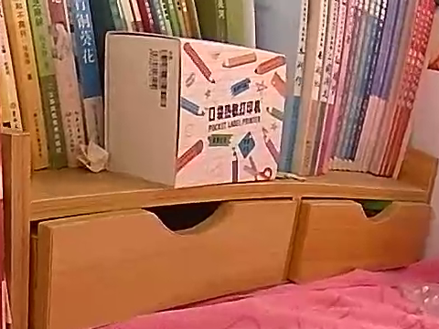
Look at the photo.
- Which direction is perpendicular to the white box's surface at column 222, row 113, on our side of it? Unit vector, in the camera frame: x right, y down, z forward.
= (0.80, 0.17, -0.57)
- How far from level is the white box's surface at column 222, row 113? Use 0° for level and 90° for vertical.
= 86°
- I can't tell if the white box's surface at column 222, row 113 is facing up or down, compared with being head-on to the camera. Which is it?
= Down
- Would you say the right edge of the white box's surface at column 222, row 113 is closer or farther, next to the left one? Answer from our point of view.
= Farther
